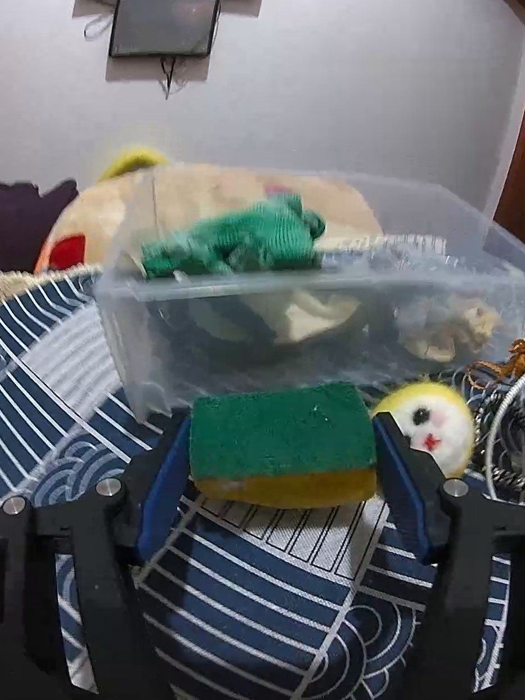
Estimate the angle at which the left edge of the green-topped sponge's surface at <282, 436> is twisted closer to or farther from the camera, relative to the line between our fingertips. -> 3 degrees farther
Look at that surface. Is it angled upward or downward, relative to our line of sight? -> up
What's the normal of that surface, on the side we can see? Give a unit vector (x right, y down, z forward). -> x=-0.08, y=-0.65, z=-0.75
